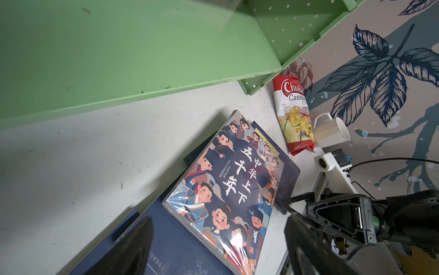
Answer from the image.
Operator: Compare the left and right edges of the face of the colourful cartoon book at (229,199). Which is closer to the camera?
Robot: left
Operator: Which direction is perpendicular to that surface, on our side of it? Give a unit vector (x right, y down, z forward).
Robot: x=0.54, y=-0.38, z=-0.75
